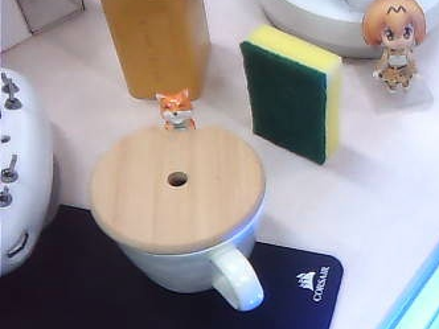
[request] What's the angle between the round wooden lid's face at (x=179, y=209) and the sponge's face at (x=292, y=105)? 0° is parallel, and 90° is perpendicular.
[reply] 89°.
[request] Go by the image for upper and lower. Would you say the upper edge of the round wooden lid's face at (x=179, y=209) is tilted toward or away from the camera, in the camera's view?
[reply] Away.
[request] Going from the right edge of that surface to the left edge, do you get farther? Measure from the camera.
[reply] Yes.
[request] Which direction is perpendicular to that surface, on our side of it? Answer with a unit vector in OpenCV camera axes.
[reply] (-0.11, -0.63, -0.77)
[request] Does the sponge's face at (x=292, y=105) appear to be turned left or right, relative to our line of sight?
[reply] Left.
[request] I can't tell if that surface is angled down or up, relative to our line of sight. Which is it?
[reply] Down.
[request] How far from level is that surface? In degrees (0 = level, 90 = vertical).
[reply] 90°.
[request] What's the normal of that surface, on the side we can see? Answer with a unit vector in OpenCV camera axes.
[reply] (-0.55, 0.68, -0.49)
